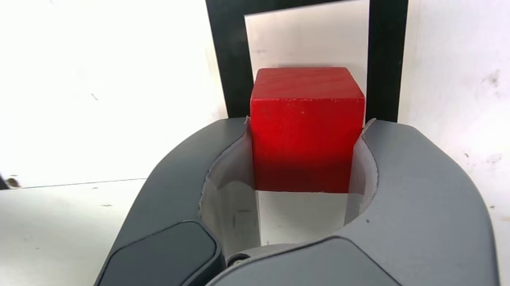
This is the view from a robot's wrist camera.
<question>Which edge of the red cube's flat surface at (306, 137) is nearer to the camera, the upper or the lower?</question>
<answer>upper</answer>
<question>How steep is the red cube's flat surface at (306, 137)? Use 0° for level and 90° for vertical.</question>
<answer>11°</answer>
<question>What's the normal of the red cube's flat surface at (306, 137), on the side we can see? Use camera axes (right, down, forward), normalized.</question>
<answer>[-0.14, 0.32, -0.94]</answer>
